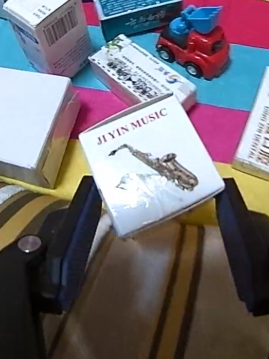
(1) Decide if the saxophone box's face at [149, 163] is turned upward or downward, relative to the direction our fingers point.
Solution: up
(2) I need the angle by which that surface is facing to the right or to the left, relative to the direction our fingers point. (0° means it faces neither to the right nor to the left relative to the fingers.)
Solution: 1 degree left
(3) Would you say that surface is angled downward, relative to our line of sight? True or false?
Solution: false
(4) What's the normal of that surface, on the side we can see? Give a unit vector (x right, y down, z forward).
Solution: (-0.08, -0.21, -0.98)
